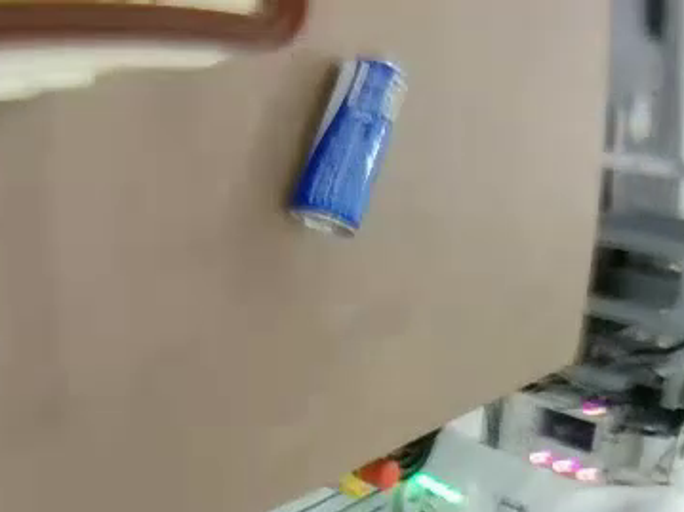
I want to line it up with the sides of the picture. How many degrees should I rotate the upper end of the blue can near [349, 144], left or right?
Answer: Turn it left by 19°
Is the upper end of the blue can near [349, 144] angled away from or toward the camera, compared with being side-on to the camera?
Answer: Away
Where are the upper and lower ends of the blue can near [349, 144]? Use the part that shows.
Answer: [378, 58] and [320, 230]
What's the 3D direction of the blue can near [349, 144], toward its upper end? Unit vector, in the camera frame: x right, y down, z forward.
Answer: [0.30, -0.94, 0.15]
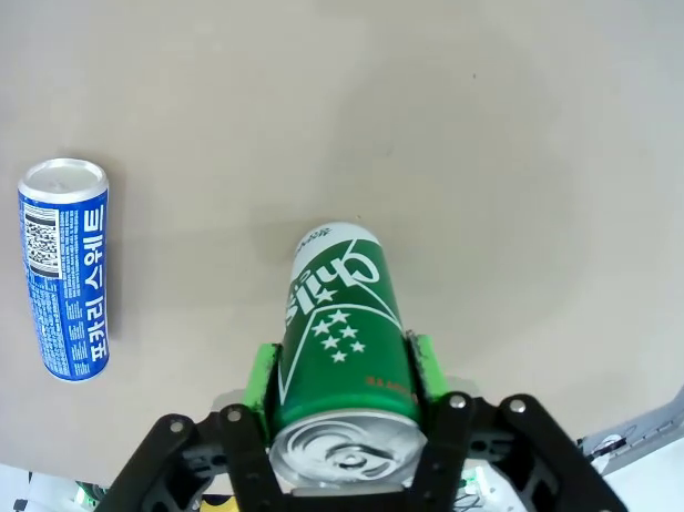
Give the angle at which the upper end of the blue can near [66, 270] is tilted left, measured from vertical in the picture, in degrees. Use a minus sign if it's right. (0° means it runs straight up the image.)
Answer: 4
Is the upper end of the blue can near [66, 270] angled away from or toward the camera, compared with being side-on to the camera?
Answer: Toward
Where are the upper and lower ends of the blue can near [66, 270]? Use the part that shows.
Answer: [65, 158] and [81, 380]
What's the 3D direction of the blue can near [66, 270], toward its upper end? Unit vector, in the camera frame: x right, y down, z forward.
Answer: [0.30, -0.84, -0.45]
